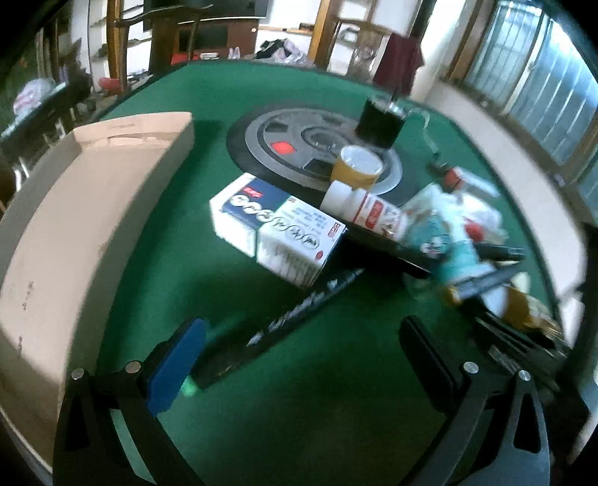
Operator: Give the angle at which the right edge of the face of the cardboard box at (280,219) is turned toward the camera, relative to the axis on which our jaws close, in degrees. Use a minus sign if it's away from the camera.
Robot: -9
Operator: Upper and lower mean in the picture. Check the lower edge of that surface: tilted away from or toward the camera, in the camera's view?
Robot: toward the camera
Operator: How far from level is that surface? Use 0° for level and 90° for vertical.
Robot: 1°
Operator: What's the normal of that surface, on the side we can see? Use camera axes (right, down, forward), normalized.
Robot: x=0.17, y=-0.55, z=-0.82
